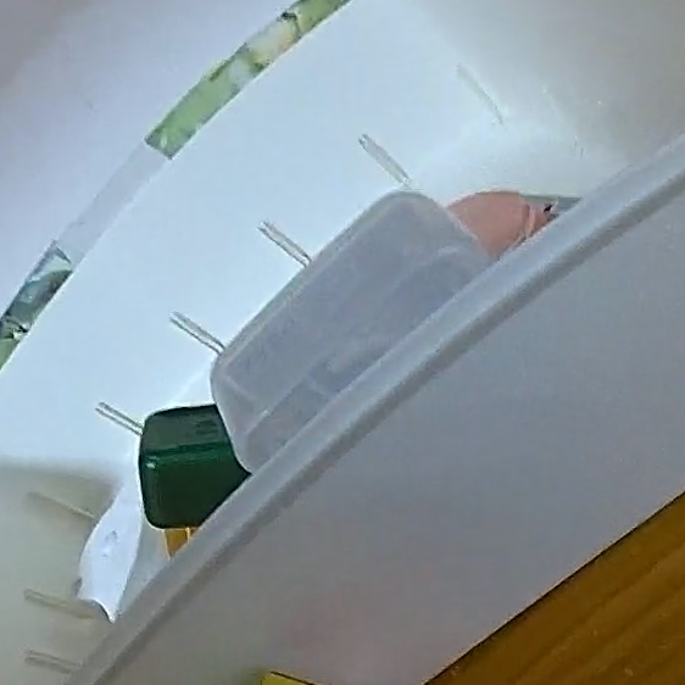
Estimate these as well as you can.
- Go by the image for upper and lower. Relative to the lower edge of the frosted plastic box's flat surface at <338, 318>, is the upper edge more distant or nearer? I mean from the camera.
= more distant
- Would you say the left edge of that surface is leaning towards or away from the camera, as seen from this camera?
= away
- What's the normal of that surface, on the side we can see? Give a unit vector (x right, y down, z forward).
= (-0.57, -0.46, -0.68)
